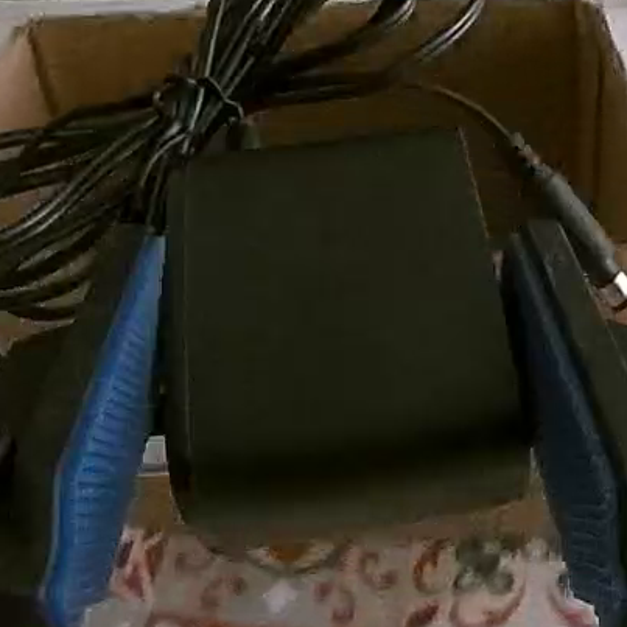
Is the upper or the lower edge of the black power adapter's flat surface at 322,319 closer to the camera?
Lower
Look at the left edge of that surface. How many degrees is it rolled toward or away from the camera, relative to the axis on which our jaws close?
Away by 4 degrees
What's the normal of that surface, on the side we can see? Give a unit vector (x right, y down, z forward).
[-0.09, -0.51, -0.86]
